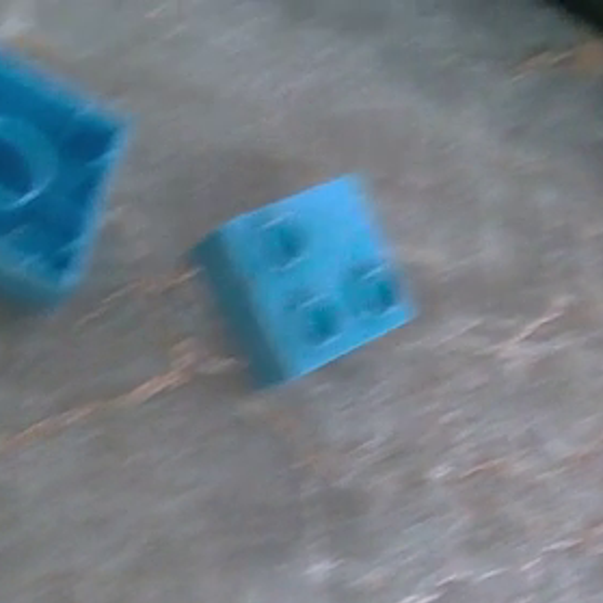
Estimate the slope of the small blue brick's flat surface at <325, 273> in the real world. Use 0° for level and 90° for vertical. 1°
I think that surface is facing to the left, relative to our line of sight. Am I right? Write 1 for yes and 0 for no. 0
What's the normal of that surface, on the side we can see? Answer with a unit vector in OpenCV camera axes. [0.45, -0.23, -0.86]
